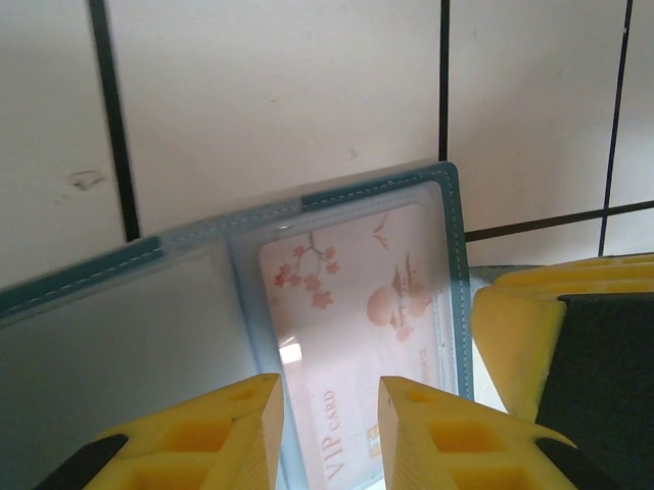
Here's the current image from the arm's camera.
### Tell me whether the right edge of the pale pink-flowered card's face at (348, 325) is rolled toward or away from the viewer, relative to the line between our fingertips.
away

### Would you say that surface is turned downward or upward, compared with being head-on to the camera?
down

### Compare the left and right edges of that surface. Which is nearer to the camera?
left

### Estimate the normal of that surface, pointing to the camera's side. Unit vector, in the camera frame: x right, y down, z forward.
x=0.46, y=0.16, z=-0.87

